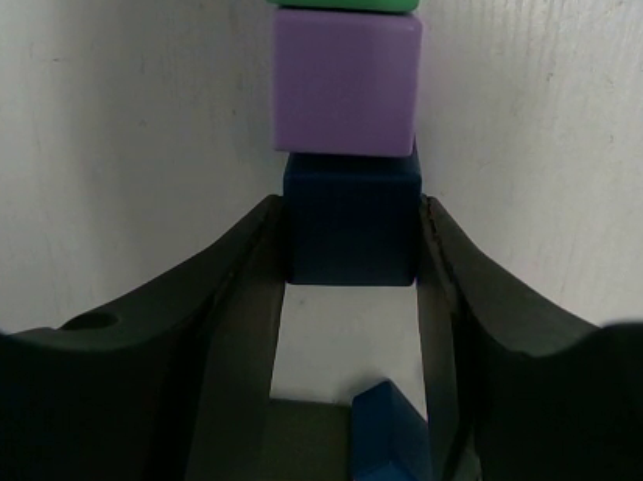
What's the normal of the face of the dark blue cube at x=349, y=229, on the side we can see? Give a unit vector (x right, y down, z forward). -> (-0.05, 0.55, -0.83)
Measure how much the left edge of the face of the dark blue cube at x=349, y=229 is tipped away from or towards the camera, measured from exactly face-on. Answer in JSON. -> {"direction": "away", "degrees": 1}
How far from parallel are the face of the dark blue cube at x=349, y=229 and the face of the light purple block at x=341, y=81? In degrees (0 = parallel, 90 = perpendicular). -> 1 degree
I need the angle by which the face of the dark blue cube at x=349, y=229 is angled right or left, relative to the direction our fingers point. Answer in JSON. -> {"direction": "right", "degrees": 2}
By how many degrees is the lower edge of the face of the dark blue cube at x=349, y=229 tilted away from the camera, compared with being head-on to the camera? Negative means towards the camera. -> 32
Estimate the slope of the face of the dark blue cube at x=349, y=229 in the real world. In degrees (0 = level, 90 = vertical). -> 1 degree
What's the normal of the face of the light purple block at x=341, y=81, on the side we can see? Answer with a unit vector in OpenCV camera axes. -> (-0.06, 0.53, -0.85)
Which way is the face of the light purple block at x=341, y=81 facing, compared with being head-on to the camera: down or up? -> Down
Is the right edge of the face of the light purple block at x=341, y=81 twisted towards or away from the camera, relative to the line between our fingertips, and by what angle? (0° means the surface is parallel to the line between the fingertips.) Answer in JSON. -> {"direction": "away", "degrees": 1}
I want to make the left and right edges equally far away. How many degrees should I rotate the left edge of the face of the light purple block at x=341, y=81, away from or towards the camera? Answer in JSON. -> {"turn": "towards", "degrees": 2}
